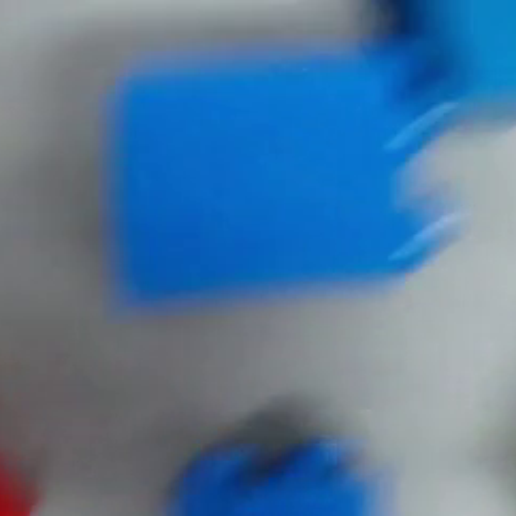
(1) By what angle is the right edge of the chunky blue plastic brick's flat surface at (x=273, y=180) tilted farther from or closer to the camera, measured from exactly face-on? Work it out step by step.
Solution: Normal (right, down, forward): [0.09, -0.13, -0.99]
Result: farther by 7 degrees
